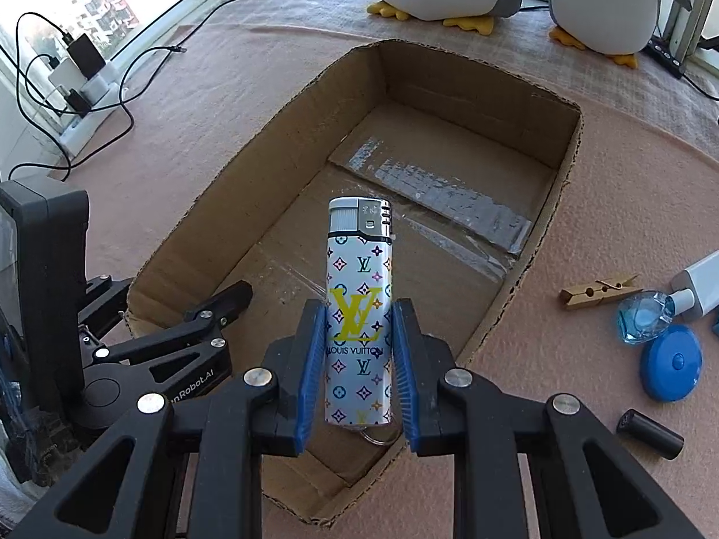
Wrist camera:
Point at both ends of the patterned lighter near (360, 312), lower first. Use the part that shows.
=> (359, 427) and (361, 197)
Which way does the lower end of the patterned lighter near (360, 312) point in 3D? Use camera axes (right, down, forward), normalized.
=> (-0.01, 0.99, -0.12)
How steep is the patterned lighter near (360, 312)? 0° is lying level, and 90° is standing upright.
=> 14°
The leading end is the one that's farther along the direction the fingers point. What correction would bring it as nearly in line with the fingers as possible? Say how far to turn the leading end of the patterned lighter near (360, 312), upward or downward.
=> turn it down by 60°
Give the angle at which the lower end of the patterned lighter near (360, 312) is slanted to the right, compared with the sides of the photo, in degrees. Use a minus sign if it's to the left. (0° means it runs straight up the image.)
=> -1
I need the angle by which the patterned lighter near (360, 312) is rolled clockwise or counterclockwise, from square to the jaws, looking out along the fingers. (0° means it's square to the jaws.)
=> 0°
